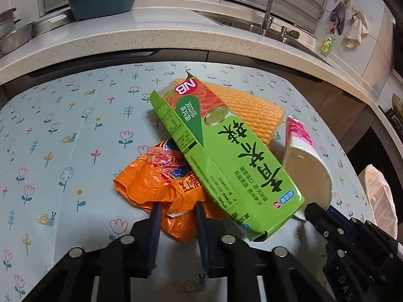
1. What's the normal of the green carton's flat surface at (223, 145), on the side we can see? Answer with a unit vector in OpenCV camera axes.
(-0.28, -0.31, -0.91)
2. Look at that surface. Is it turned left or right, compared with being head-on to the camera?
Left.
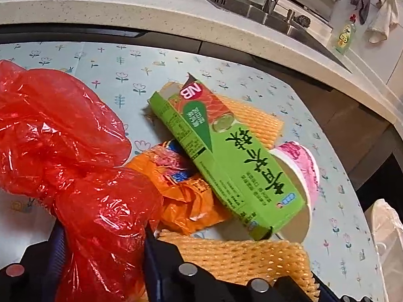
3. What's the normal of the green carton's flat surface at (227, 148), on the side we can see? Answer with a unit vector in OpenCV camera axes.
(-0.12, -0.39, -0.91)
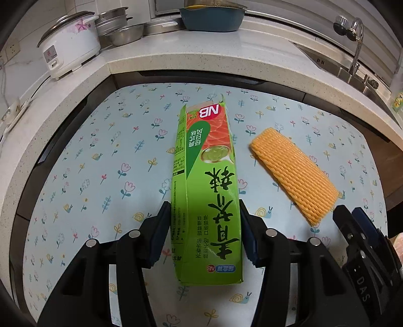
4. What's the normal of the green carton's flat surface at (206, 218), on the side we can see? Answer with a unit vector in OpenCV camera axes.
(-0.40, -0.47, -0.79)
